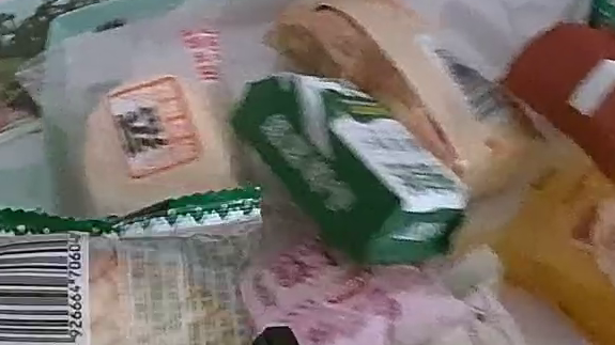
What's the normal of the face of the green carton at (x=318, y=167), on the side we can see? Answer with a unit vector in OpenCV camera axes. [-0.66, -0.04, -0.75]
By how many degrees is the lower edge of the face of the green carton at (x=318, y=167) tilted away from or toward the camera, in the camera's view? 4° toward
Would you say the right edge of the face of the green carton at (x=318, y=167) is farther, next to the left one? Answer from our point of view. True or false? False
